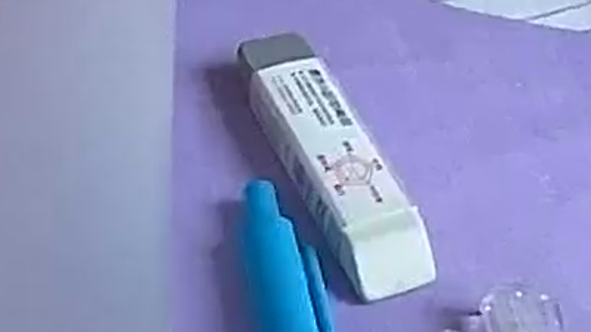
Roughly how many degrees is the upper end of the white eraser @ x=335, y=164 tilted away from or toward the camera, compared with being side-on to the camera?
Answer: 33 deg away
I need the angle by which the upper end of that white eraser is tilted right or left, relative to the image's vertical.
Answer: 29 deg left
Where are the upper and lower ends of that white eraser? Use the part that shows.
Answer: x=261, y=33 and x=408, y=295
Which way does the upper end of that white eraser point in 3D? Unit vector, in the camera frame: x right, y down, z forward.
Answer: x=-0.39, y=-0.74, z=0.55
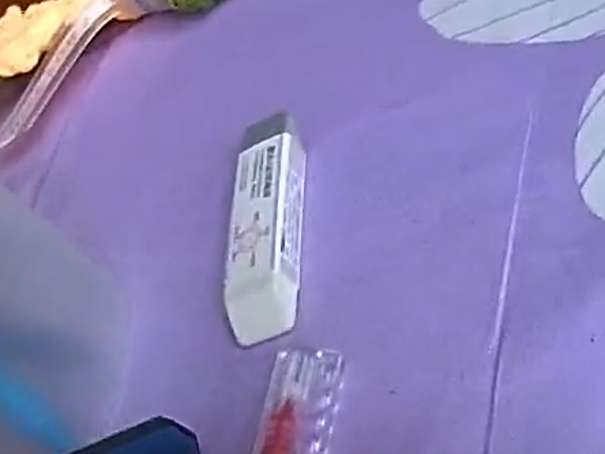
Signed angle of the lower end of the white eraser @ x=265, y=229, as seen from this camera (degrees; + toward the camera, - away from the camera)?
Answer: 37
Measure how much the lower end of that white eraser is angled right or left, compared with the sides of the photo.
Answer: 4 deg left
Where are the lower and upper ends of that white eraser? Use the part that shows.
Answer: x=259, y=346 and x=275, y=113
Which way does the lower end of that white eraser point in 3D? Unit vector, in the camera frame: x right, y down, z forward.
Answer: x=-0.02, y=0.81, z=-0.59
